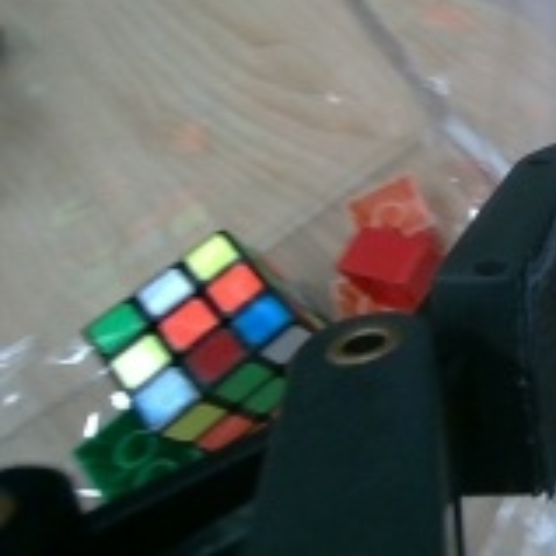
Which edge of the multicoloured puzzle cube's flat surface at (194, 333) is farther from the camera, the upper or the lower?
The upper edge

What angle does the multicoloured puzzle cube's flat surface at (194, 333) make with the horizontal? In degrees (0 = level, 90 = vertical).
0 degrees

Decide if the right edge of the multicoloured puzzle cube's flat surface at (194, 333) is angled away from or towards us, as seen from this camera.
Towards us

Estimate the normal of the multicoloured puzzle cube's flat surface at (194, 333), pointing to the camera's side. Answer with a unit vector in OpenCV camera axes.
x=-0.46, y=-0.39, z=-0.80

